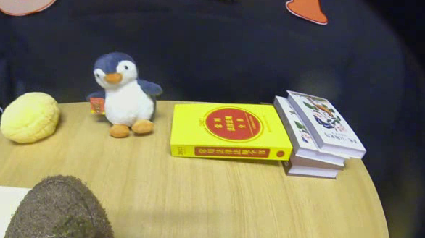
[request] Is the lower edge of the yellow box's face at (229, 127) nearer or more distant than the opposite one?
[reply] Nearer.
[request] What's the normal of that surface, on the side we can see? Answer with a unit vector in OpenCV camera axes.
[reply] (0.01, -0.82, -0.57)
